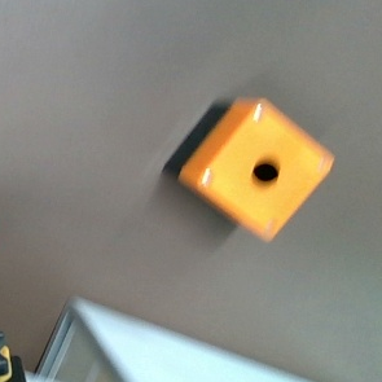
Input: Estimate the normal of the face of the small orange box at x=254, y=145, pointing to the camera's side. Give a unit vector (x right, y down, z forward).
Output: x=0.44, y=0.18, z=-0.88
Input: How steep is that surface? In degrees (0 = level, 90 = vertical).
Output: 2°
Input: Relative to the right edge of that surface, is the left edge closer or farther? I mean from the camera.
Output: closer
